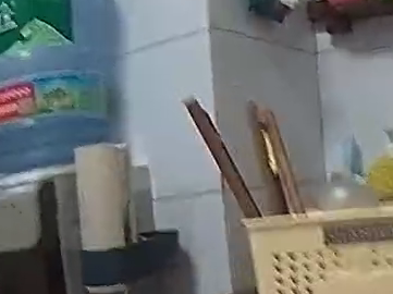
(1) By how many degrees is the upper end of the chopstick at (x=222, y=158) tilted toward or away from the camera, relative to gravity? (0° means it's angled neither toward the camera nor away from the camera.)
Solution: Away by 4 deg.
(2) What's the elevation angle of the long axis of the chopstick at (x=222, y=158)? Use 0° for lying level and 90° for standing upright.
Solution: 68 deg.
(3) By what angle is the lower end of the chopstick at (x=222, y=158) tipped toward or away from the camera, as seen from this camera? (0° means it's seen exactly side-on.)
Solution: Toward by 7 deg.
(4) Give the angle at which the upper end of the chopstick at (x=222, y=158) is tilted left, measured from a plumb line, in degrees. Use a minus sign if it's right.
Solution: 21
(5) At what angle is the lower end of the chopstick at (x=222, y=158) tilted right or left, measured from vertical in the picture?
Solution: Right by 28 deg.
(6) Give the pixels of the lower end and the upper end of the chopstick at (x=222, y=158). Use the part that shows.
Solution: (x=255, y=220) and (x=190, y=97)
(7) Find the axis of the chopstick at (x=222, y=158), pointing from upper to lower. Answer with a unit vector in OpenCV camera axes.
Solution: x=0.47, y=0.87, z=-0.15
